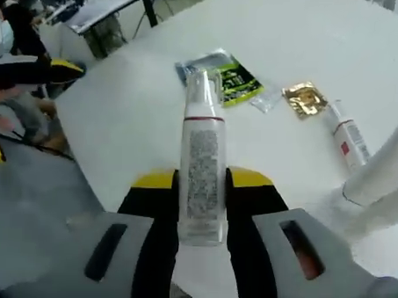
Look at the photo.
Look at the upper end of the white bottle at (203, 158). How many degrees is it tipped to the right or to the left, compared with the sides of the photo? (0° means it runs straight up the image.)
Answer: 2° right
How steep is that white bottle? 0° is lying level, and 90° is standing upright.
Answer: 15°
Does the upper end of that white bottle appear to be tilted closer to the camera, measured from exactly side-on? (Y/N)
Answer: N
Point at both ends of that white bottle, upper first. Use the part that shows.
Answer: (205, 70) and (200, 245)
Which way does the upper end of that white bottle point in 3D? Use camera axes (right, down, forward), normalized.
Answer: (0.03, -0.97, 0.23)
